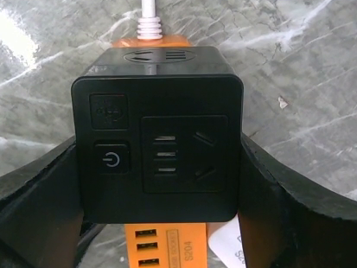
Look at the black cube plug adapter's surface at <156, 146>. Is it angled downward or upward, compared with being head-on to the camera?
Down.
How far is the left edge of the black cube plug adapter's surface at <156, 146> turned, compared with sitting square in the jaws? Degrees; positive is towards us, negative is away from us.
0
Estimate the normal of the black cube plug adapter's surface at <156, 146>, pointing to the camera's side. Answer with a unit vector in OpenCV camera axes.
(0.01, 0.34, -0.94)
